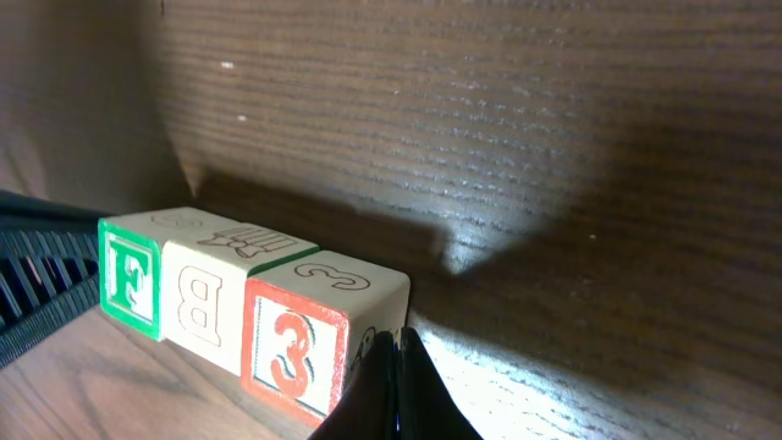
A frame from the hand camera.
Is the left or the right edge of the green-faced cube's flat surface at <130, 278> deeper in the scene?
The left edge.
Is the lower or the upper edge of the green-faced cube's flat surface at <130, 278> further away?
The lower edge.
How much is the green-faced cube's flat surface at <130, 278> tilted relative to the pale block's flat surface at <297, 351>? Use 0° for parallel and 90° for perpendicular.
2 degrees.
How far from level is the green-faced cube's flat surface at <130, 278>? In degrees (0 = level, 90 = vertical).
1 degree.
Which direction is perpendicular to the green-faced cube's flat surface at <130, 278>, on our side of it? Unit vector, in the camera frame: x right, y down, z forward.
x=-0.43, y=0.13, z=-0.89
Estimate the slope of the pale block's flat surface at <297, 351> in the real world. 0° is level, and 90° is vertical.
4 degrees.
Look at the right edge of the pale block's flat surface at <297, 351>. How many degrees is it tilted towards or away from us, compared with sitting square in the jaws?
25 degrees towards us.
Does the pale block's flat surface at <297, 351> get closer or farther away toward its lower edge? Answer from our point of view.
Farther away.
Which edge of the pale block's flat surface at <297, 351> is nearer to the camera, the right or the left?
The right edge.
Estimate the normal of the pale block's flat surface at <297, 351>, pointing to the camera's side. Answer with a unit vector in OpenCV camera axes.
x=-0.42, y=0.09, z=-0.90
